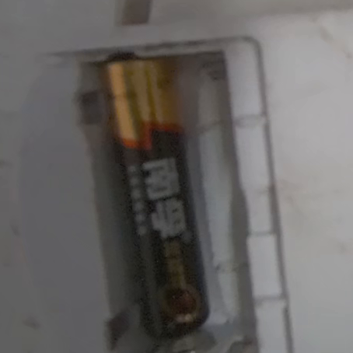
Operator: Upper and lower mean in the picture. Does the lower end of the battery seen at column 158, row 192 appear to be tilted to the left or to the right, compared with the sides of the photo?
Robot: right
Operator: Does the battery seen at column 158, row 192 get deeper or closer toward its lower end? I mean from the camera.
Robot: deeper
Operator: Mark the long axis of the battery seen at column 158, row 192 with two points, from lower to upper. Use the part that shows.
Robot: column 185, row 336 and column 132, row 53
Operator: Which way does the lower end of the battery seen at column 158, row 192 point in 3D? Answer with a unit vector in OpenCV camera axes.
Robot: (0.20, 0.97, 0.16)
